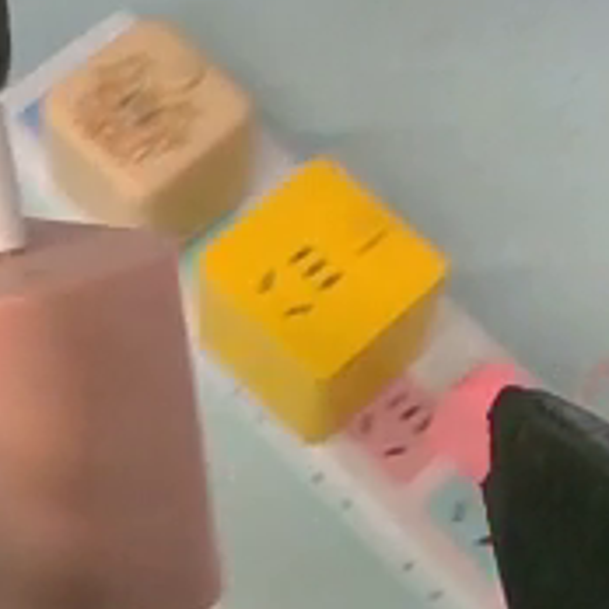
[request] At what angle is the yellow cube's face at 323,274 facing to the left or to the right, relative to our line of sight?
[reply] right by 6°
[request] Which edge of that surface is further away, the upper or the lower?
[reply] upper
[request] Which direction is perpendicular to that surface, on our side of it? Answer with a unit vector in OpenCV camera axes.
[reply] (0.08, -0.42, -0.91)
